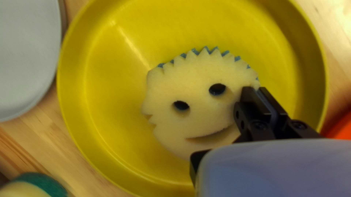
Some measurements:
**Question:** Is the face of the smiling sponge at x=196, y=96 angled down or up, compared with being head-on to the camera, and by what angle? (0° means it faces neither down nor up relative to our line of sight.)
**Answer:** 23° down

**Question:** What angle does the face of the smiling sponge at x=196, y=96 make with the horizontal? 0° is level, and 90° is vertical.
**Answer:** 5°

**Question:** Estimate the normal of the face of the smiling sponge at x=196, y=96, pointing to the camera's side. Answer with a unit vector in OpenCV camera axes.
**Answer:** x=-0.14, y=0.40, z=-0.91

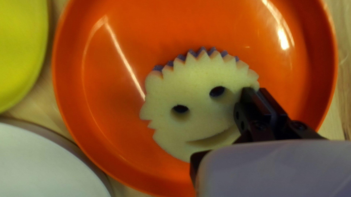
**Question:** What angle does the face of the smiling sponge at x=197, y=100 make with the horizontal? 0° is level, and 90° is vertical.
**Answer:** 3°

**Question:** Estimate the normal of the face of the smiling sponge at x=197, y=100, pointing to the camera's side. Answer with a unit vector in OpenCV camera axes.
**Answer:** x=-0.04, y=0.45, z=-0.89

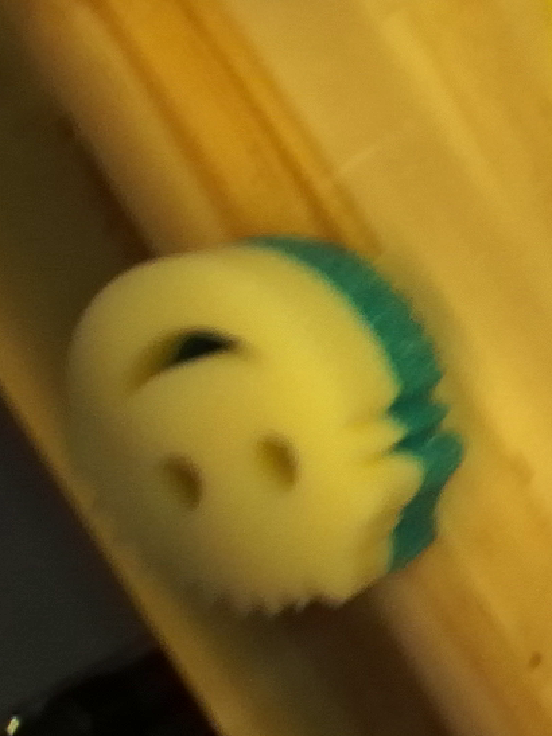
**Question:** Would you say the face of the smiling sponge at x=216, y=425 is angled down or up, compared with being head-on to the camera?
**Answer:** down

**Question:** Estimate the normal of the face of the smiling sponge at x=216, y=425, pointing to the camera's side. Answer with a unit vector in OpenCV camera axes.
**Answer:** x=-0.63, y=0.26, z=-0.73

